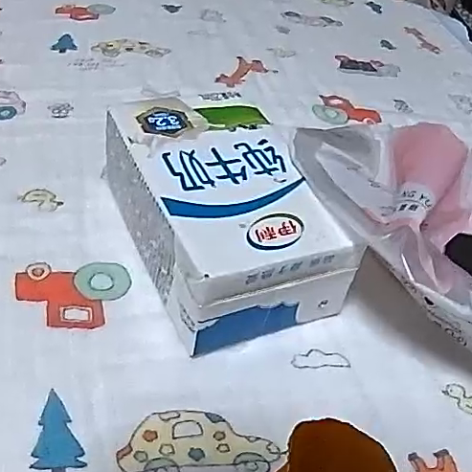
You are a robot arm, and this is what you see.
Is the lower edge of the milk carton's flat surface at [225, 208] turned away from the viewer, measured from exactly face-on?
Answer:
No.
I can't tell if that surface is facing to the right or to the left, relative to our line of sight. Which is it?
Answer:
Right.
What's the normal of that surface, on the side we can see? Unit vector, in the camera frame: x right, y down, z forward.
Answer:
(0.15, -0.73, -0.67)
